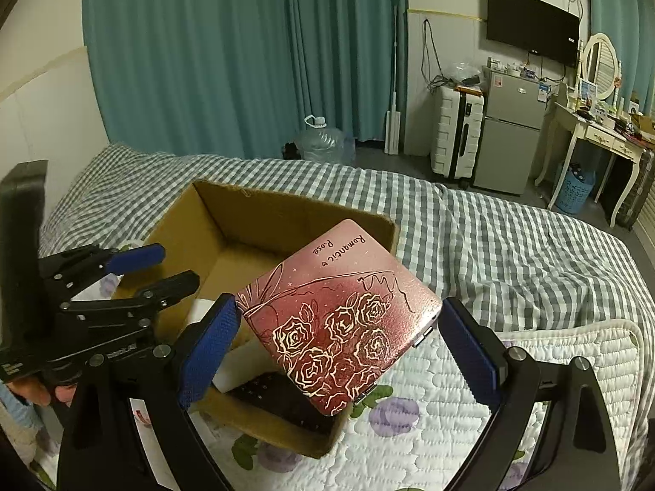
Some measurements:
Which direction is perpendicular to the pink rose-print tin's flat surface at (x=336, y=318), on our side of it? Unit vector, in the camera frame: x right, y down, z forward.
(-0.04, -0.52, -0.85)
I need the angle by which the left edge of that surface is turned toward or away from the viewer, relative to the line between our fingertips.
0 degrees
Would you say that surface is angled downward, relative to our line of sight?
No
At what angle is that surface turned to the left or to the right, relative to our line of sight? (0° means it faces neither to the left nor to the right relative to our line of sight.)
1 degree left
